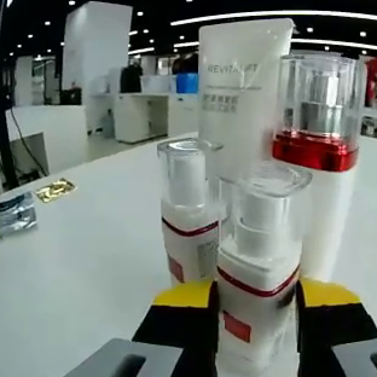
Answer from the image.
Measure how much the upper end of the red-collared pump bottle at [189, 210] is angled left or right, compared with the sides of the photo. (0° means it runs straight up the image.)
3° left
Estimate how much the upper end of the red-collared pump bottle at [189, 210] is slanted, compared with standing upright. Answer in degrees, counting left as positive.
-1
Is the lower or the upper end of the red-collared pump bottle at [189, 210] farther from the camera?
The lower end
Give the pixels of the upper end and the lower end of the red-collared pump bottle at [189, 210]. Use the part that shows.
[187, 138] and [194, 282]
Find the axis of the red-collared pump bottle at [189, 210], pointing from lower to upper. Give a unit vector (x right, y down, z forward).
[-0.03, -0.99, -0.15]
